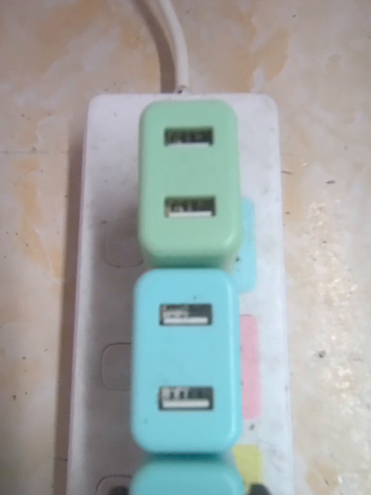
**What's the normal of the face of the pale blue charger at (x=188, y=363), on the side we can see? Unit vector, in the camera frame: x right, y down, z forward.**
(0.00, -0.33, -0.94)

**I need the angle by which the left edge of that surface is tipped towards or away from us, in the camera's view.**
towards by 1 degree

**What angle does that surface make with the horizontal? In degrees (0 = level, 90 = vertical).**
2 degrees

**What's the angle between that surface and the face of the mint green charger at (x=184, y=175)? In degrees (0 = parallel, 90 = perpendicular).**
1 degree

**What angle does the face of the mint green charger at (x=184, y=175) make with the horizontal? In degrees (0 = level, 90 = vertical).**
2 degrees

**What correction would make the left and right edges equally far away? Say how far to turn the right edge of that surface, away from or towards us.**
turn it away from us by 1 degree

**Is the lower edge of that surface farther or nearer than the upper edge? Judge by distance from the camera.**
nearer

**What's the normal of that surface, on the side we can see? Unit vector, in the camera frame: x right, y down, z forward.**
(-0.02, -0.35, -0.94)

